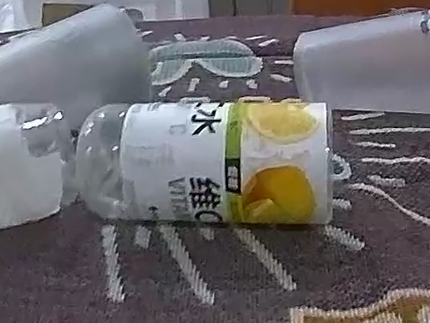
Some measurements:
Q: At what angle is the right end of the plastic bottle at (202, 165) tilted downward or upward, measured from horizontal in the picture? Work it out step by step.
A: Ends: right (331, 166); left (74, 165)
Result: 0°.
